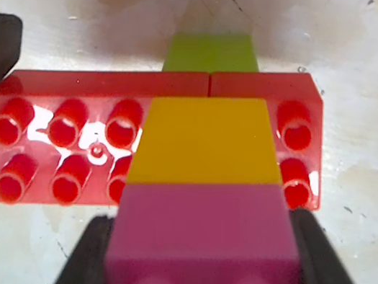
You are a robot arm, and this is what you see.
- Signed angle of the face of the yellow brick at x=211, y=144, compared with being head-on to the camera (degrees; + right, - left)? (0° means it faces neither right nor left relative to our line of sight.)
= -2
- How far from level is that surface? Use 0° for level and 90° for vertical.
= 89°.
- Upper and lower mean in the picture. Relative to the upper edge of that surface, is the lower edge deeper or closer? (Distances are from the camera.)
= Closer.
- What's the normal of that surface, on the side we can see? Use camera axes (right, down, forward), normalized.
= x=-0.03, y=-0.88, z=-0.48
